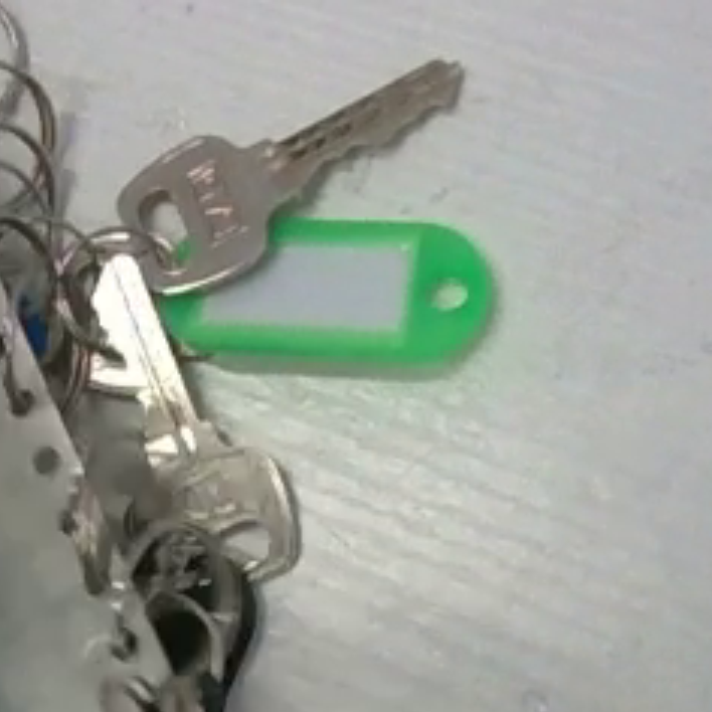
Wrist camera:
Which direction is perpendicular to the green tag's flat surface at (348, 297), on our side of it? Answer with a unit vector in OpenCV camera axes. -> [-0.16, -0.27, -0.95]
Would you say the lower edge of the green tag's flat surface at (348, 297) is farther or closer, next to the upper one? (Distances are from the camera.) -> closer
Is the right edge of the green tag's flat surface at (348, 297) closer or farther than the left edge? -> closer
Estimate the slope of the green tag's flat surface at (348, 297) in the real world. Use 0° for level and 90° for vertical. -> 1 degree
